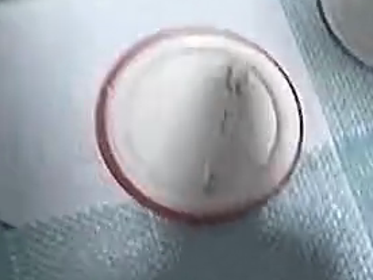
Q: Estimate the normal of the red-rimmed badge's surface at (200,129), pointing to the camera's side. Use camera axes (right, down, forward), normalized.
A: x=0.16, y=-0.27, z=-0.95
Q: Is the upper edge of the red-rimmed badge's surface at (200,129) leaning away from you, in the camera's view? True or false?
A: true
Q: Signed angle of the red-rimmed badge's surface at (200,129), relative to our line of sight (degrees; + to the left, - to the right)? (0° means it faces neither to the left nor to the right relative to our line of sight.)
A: -10
